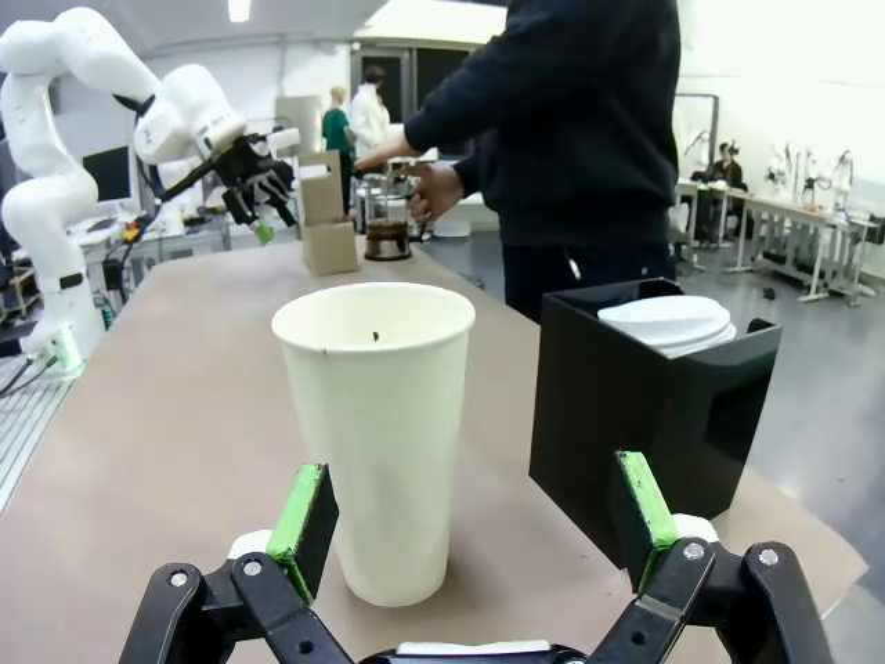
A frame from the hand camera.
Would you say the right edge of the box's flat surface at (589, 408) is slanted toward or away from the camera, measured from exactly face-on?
toward the camera
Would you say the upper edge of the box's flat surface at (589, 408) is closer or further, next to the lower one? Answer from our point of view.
closer
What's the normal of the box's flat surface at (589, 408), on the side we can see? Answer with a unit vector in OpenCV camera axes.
[-0.91, 0.17, -0.37]
